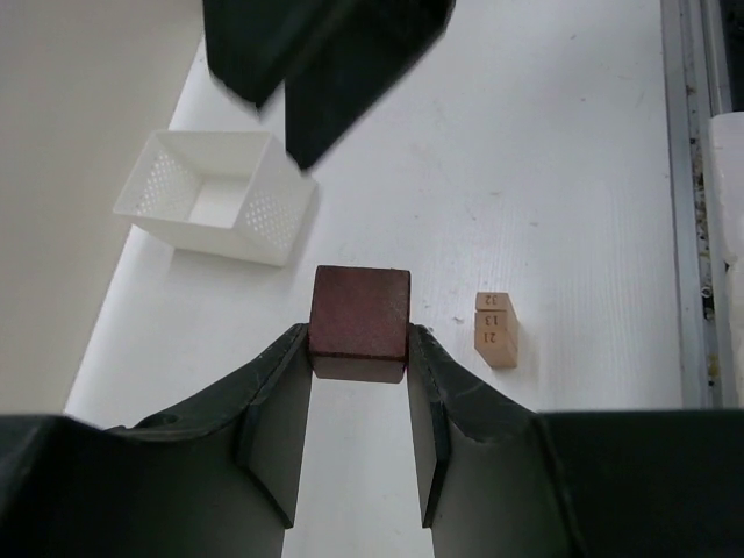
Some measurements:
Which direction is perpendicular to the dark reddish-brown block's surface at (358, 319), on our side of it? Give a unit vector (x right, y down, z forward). x=0.01, y=-0.36, z=-0.93
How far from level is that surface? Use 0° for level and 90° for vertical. 23 degrees
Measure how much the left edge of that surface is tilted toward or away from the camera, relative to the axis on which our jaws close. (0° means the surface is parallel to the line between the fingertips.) 1 degree toward
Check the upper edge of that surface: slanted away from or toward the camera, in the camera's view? Away
